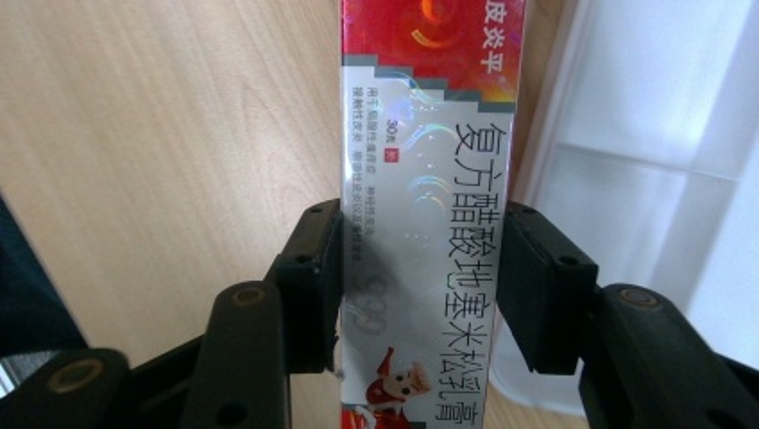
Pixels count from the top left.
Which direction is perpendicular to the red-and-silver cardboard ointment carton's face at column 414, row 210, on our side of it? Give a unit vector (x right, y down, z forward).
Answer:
x=-0.07, y=0.19, z=-0.98
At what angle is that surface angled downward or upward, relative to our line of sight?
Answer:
down by 10°
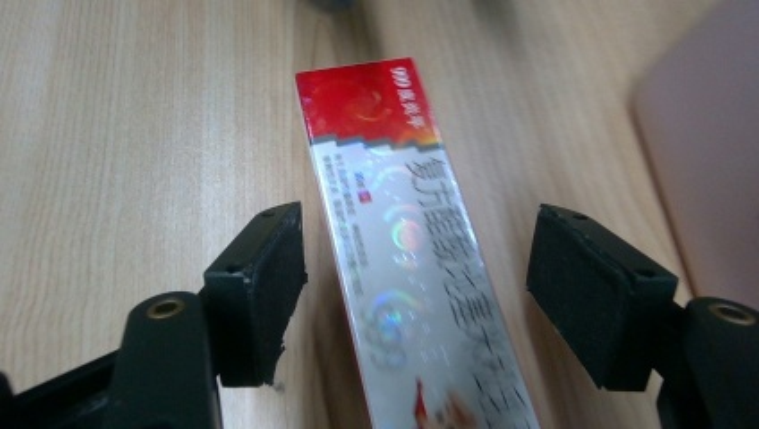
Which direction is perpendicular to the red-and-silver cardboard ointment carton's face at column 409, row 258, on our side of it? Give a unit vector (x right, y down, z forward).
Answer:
x=0.08, y=-0.33, z=-0.94
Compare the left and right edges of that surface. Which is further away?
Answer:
right
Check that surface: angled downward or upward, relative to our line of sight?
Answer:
up
